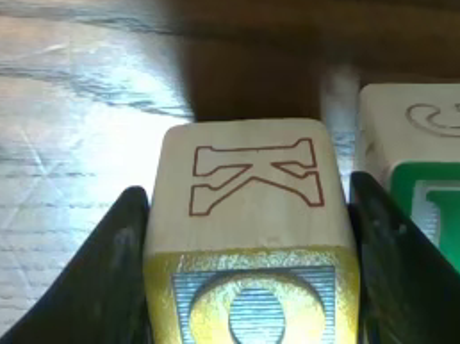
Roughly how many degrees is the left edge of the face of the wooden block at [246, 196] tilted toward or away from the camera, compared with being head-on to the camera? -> away by 5 degrees
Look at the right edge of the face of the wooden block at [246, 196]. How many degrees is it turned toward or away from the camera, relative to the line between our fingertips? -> toward by 5 degrees
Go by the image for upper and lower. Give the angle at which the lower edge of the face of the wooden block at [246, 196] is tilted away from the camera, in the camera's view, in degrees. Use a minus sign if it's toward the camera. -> -46
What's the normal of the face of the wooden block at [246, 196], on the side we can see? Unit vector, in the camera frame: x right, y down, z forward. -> (-0.08, -0.74, -0.67)
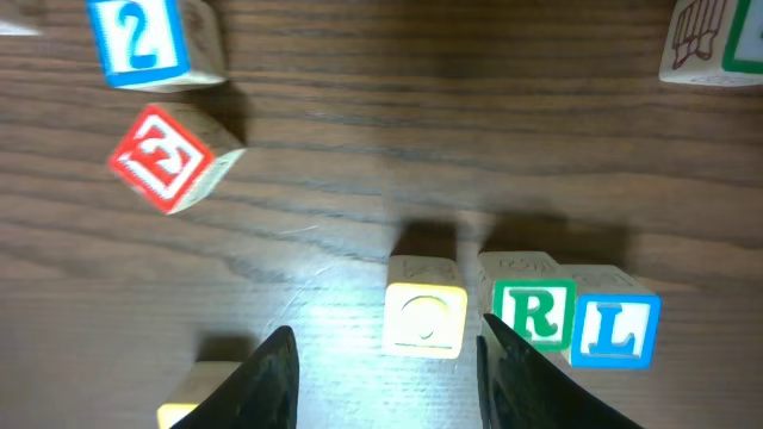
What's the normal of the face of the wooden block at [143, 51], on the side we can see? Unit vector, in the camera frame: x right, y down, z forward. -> (-0.04, 0.22, -0.97)
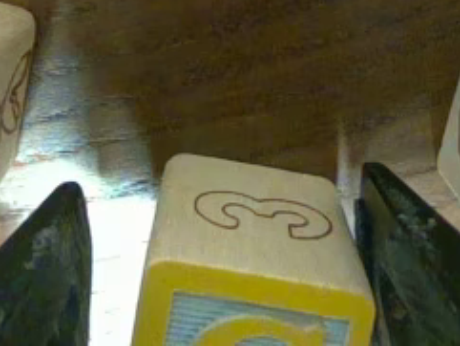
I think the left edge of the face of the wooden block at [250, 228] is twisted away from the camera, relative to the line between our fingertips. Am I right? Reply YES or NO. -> NO
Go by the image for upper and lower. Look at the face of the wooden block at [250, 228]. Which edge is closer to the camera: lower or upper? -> lower
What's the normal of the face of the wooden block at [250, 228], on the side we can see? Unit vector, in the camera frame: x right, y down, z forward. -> (0.16, -0.88, -0.44)
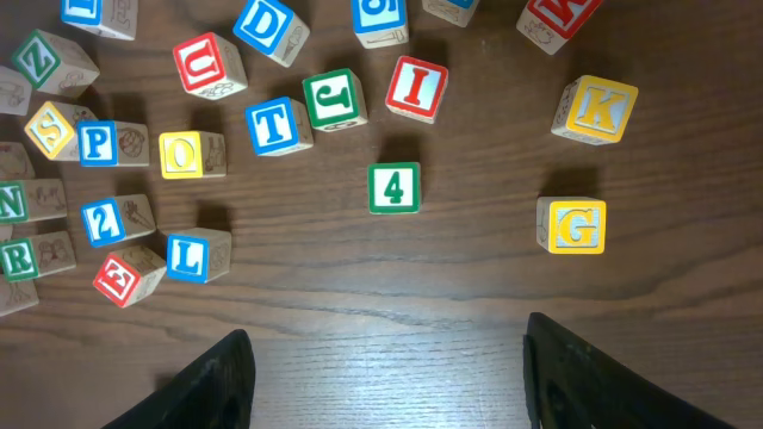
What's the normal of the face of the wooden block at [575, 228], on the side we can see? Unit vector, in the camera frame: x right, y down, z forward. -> (-0.16, 0.12, -0.98)
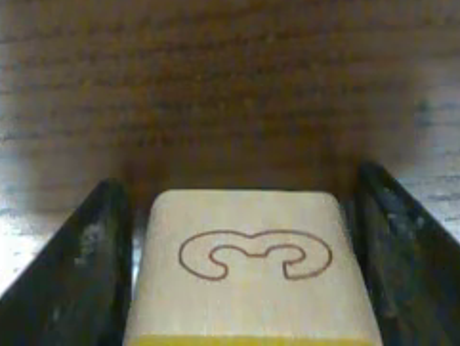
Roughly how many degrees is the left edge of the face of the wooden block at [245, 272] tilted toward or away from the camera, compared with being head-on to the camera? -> toward by 2 degrees
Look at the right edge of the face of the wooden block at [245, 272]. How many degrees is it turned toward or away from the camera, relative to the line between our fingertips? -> 0 degrees
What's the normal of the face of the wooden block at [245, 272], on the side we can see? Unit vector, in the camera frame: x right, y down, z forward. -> (0.01, -0.83, -0.56)
